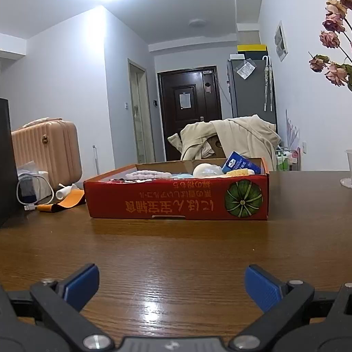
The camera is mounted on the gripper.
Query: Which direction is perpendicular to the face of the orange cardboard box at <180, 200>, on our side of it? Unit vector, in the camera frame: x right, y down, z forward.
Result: (-0.27, 0.23, -0.94)
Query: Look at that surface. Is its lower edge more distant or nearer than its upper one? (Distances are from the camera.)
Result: more distant
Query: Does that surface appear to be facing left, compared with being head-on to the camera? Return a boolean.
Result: true
